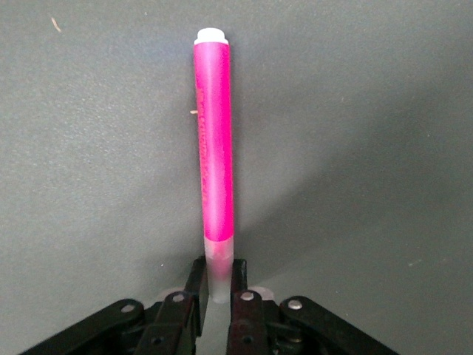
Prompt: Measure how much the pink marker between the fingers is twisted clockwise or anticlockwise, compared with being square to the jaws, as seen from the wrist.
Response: 0 degrees.

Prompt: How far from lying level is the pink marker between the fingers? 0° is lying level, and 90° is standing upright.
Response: 3 degrees.

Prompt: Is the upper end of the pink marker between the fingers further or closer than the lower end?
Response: Closer.

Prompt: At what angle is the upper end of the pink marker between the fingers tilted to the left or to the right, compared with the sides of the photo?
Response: Left by 2 degrees.

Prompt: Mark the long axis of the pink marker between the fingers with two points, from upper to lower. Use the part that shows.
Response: (x=211, y=28) and (x=221, y=302)

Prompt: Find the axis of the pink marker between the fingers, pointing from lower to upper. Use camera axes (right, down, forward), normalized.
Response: (-0.02, -0.96, -0.27)

